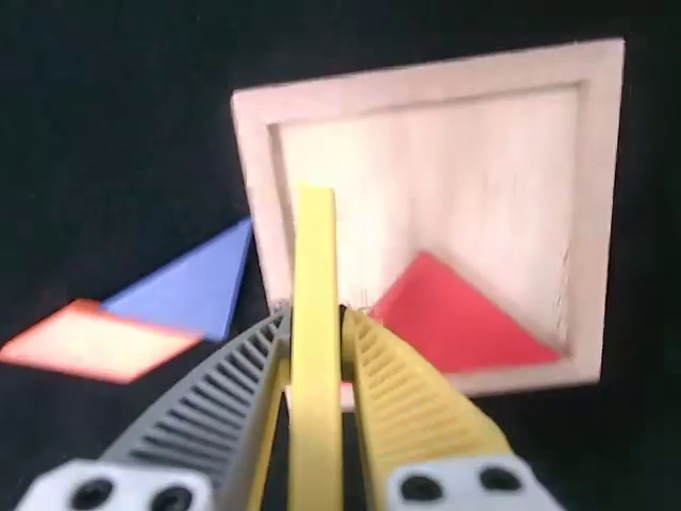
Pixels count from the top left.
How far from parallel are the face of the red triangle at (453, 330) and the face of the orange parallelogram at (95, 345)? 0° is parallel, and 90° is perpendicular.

8 deg

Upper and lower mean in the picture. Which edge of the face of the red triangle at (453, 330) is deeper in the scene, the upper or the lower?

the lower edge

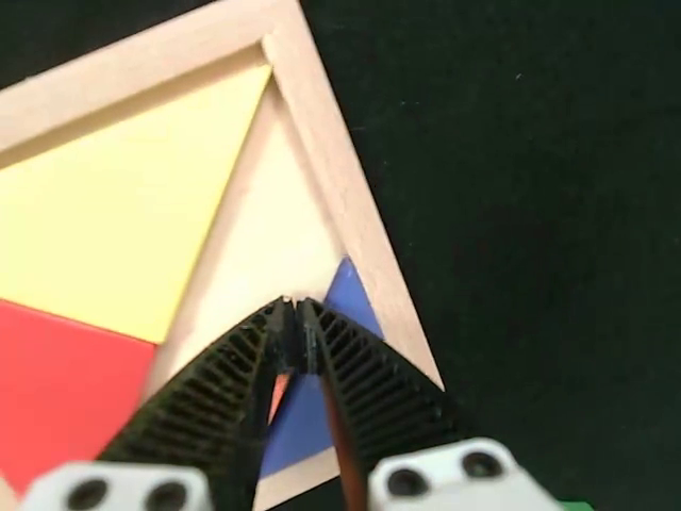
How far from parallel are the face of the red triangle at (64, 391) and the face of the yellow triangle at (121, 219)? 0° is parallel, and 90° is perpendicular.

1 deg

